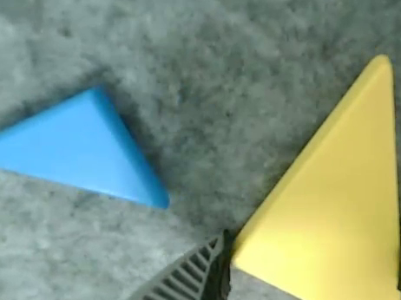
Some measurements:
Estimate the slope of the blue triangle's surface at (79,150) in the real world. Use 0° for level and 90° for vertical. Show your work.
Normal (right, down, forward): x=-0.12, y=0.36, z=-0.93
Up: x=-0.11, y=0.41, z=-0.91
Result: 3°.
